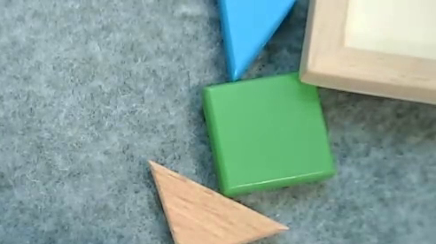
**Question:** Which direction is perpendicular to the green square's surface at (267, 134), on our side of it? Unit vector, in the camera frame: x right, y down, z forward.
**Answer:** (0.12, -0.31, -0.94)

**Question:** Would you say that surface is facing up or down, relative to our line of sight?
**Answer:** up

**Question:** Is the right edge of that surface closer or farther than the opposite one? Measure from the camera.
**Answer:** farther

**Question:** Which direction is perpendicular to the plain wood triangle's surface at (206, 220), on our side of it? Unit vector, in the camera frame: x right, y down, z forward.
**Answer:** (0.09, -0.28, -0.95)

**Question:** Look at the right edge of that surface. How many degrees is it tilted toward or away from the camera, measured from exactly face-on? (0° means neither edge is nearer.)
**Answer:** away by 4 degrees

